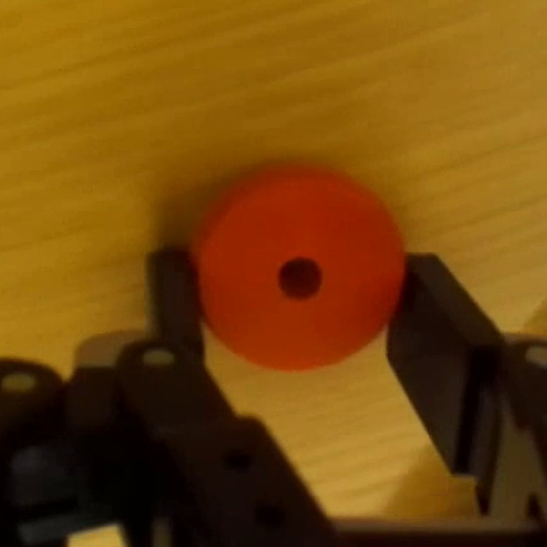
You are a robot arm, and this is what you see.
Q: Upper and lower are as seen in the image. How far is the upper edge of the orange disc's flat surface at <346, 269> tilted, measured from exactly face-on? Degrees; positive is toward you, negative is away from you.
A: 22
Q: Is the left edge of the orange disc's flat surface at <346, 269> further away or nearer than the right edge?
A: Nearer.
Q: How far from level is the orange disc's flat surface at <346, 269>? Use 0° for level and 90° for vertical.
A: 3 degrees.
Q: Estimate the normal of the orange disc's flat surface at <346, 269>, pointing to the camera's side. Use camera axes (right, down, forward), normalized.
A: x=0.14, y=0.37, z=-0.92
